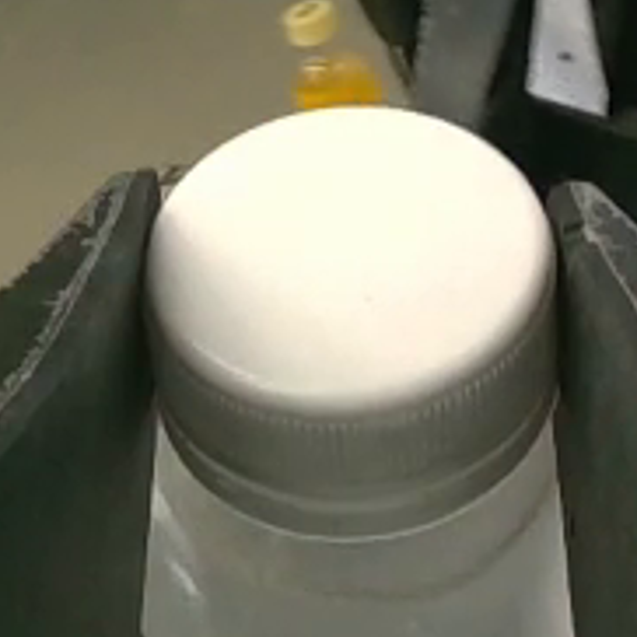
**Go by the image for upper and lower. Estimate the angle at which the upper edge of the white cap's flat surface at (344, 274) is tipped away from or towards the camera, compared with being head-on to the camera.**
away from the camera by 39°

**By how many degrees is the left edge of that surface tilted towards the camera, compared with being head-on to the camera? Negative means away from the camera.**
-2

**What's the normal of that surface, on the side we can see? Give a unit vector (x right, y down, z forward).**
(-0.03, -0.61, -0.79)

